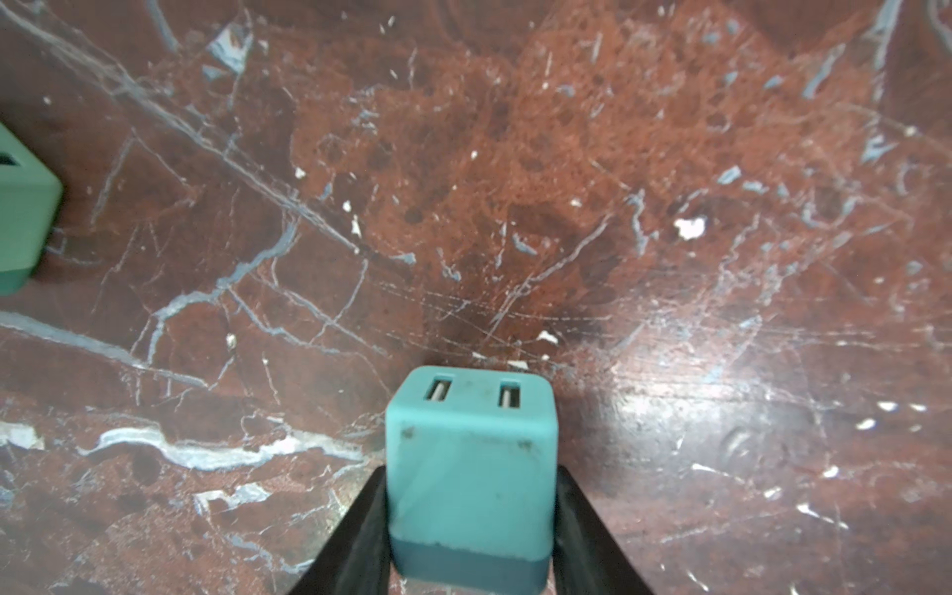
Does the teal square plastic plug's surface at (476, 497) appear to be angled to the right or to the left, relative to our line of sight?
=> left
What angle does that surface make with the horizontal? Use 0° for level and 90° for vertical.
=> 4 degrees
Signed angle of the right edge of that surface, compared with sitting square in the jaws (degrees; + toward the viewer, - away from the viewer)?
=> 9
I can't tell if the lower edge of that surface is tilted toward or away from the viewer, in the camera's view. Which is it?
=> away
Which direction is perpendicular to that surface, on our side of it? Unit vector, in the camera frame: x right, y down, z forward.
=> x=-0.15, y=0.19, z=-0.97
